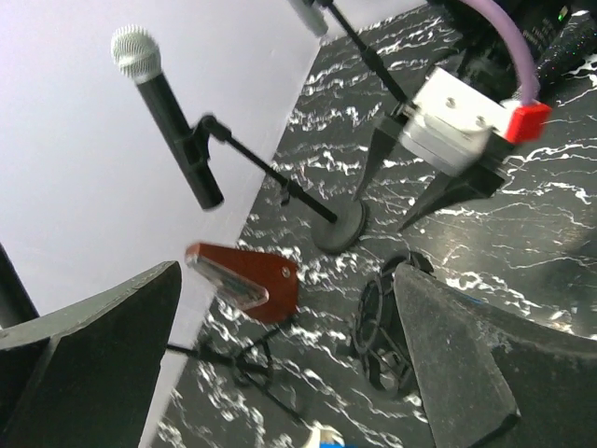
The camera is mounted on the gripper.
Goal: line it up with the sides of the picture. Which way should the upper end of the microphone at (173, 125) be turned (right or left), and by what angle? Turn it right by 28 degrees.
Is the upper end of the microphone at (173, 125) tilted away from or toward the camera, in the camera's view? Toward the camera.
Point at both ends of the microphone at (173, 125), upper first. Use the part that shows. (121, 28) and (217, 206)
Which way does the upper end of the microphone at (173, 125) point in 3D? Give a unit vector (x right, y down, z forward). [-0.29, -0.75, -0.59]
